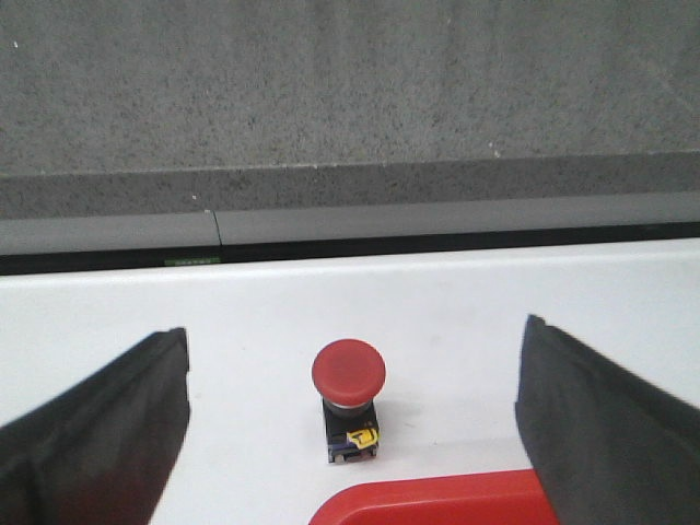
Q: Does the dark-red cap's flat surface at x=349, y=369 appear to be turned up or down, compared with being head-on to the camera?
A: Up.
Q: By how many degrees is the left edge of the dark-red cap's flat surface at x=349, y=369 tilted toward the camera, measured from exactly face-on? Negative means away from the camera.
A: -1
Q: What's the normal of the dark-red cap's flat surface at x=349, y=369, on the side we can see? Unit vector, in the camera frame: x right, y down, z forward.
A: [-0.01, -0.69, -0.72]
